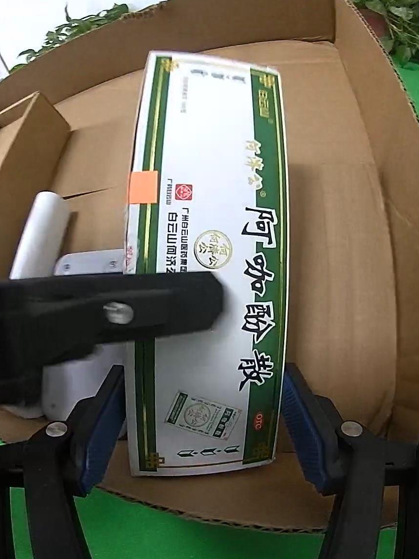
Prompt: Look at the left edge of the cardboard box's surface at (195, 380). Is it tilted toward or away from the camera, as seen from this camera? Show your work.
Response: Normal (right, down, forward): x=0.22, y=-0.03, z=-0.97
Result: Toward.

